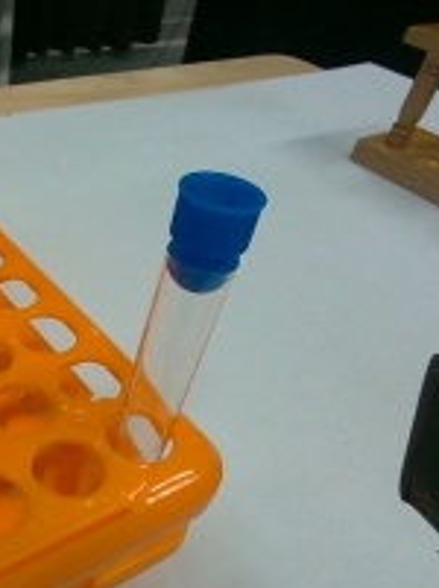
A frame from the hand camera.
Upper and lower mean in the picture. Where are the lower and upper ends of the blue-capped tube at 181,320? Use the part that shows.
132,458 and 232,175

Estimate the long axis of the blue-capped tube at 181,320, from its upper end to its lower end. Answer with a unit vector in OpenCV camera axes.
[-0.29, 0.79, 0.54]

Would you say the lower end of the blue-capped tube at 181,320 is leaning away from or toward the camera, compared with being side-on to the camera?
away from the camera

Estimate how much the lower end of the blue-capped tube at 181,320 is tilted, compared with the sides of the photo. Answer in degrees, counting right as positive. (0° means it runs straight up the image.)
-20

